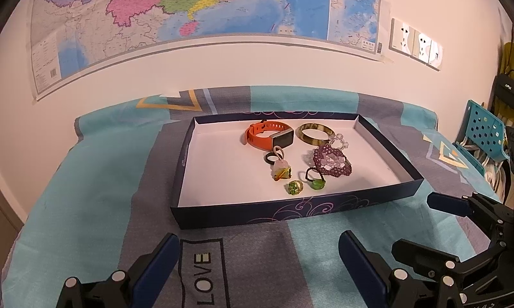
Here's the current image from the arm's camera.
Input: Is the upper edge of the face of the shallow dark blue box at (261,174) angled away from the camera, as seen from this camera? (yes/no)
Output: Yes.
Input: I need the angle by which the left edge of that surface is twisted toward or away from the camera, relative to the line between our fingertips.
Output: Toward the camera by 1 degree.
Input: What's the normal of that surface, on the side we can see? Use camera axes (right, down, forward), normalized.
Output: (0.03, -0.81, -0.59)
